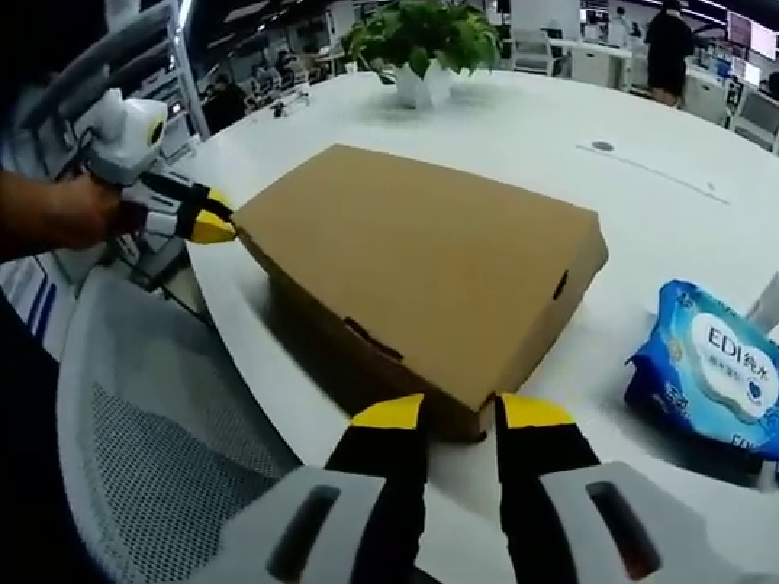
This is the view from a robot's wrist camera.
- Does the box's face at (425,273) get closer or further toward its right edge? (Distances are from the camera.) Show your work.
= Normal (right, down, forward): [-0.28, -0.61, -0.74]
Result: closer
